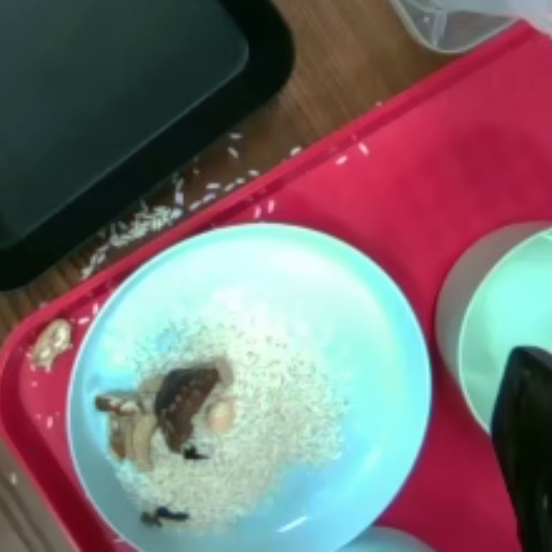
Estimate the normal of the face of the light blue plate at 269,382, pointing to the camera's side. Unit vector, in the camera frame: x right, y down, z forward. (0.29, 0.29, -0.91)
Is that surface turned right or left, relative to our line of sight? Right
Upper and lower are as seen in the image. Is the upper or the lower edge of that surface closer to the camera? The upper edge
